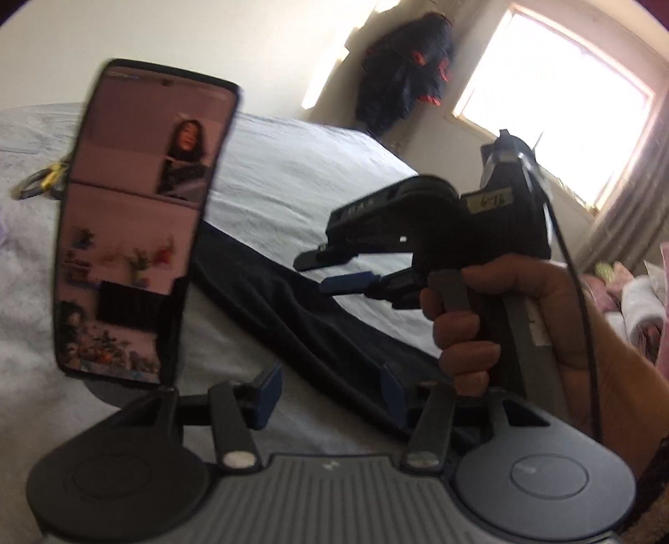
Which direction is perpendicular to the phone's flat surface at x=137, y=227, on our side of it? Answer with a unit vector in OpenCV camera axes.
[0.41, 0.29, -0.86]
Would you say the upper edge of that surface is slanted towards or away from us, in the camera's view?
towards
